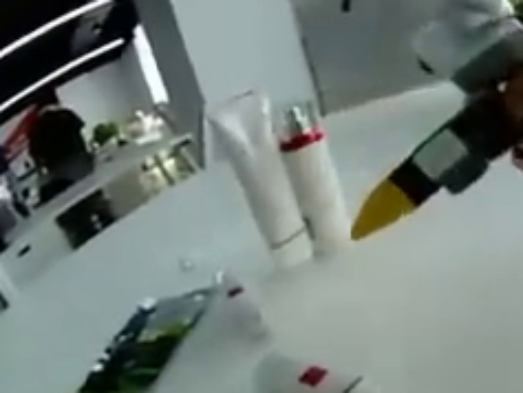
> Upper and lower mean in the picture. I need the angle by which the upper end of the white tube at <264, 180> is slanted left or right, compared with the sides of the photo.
left by 21°
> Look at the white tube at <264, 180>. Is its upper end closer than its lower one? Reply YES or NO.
YES
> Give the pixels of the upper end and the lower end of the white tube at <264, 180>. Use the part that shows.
<233, 97> and <296, 264>
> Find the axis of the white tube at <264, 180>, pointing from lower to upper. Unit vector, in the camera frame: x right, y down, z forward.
[-0.36, -0.90, -0.23]
